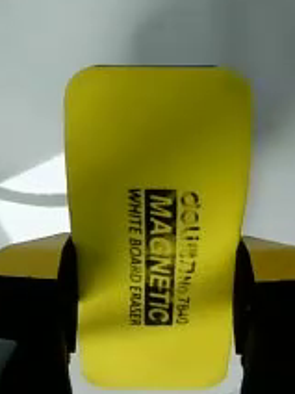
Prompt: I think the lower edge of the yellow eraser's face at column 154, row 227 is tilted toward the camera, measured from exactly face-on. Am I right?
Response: Nope.

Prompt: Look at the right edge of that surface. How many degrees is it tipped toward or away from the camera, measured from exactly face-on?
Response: 1° toward.

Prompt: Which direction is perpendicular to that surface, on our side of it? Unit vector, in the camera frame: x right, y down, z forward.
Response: x=-0.04, y=0.33, z=-0.94

